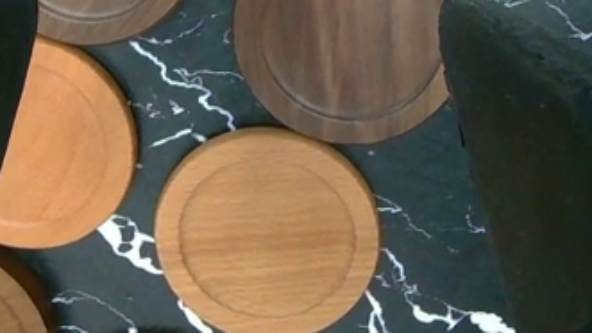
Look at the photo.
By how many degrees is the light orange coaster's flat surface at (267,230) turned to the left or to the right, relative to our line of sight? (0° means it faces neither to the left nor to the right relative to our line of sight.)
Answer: 2° left
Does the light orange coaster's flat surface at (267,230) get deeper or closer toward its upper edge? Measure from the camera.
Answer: Closer
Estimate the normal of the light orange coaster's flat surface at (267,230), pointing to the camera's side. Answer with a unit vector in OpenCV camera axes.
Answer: (0.00, 0.47, -0.88)
